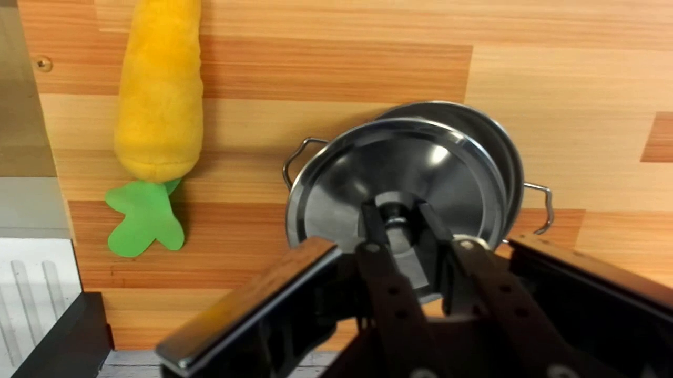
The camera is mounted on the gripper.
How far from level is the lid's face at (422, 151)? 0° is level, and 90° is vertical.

2°

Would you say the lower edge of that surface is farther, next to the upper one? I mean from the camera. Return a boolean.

true

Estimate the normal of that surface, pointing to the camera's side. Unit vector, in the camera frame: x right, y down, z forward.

x=0.02, y=0.35, z=-0.94

